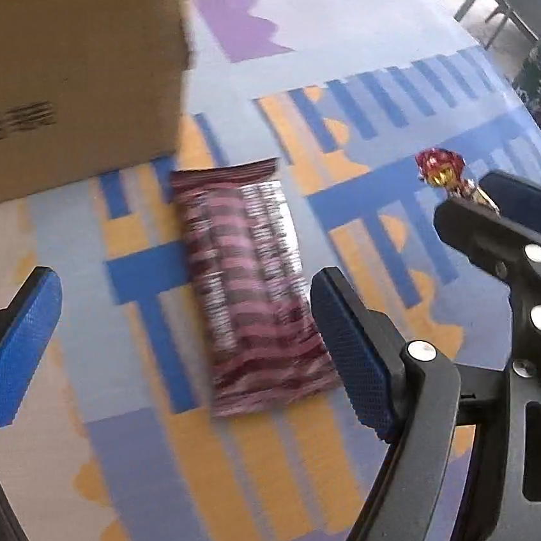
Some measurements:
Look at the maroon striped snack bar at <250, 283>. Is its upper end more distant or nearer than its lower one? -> More distant.
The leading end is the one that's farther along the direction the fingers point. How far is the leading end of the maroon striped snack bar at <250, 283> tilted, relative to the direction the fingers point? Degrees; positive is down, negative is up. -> -45
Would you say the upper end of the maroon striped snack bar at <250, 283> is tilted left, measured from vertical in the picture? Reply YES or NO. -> YES
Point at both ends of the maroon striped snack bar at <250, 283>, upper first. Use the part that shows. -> <218, 159> and <279, 406>
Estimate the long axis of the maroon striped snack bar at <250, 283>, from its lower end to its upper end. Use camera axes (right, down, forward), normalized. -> (-0.26, -0.94, 0.21)
